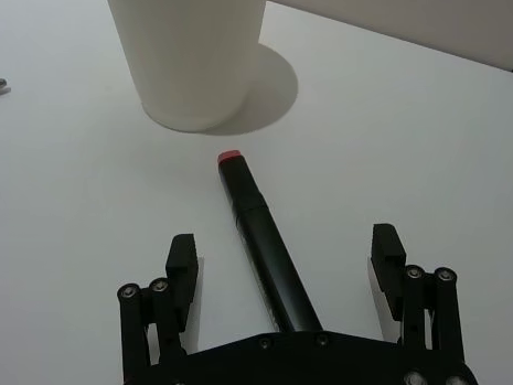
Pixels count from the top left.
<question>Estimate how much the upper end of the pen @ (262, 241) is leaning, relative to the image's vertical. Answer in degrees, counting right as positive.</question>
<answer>-22</answer>
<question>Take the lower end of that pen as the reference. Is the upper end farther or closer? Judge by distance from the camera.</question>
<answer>Farther</answer>
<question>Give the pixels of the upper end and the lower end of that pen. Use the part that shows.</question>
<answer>(226, 152) and (302, 338)</answer>
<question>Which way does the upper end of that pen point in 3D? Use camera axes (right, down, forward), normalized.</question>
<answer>[-0.34, -0.79, 0.51]</answer>
